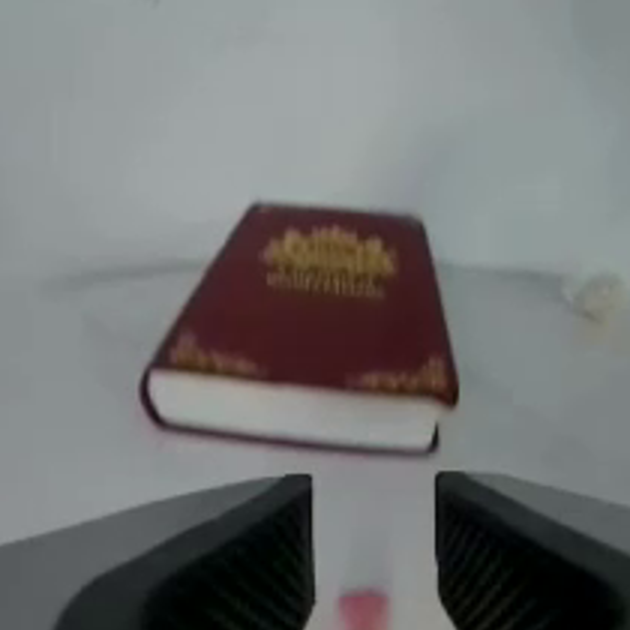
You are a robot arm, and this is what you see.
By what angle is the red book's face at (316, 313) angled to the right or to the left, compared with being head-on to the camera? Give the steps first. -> Normal (right, down, forward): (0.03, -0.80, -0.60)
Result: Right by 3°.
